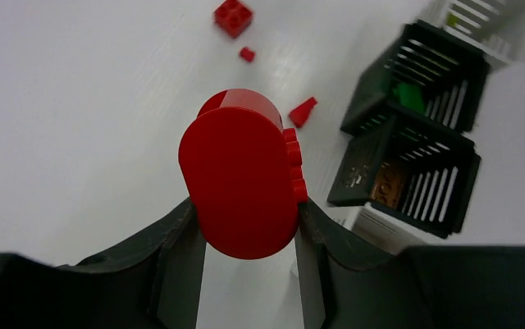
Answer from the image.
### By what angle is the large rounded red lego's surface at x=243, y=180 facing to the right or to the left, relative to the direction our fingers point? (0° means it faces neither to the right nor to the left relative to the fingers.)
2° right.

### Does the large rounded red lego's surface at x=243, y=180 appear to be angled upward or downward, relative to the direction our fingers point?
Up.

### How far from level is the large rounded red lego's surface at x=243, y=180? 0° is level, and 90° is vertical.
35°.

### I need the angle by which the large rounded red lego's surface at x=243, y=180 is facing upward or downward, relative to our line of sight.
30° down.

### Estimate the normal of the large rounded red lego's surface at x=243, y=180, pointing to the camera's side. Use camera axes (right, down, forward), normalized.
[0.04, 0.46, -0.89]

